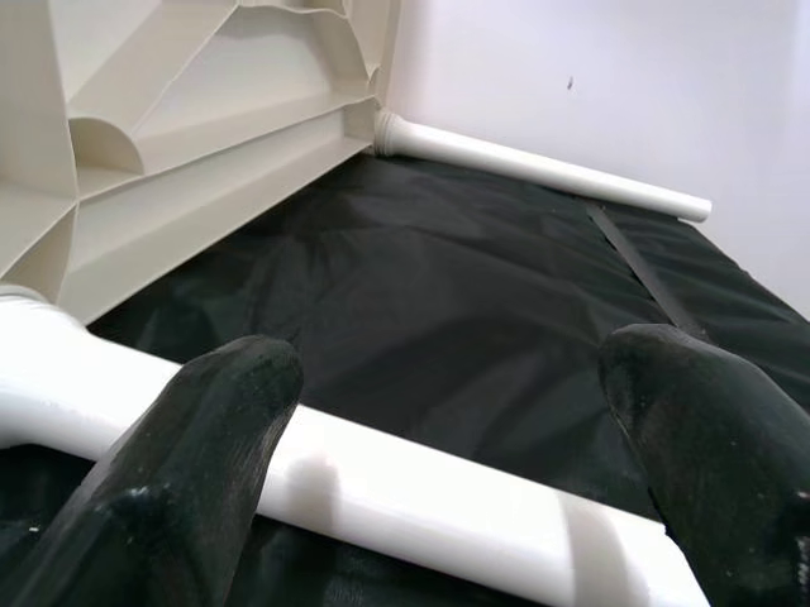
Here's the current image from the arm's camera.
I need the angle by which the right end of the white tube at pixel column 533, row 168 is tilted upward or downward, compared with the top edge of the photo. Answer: Down by 14°
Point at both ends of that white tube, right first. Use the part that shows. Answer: column 710, row 212 and column 374, row 130
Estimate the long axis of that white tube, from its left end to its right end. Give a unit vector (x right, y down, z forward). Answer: (0.96, 0.26, -0.07)
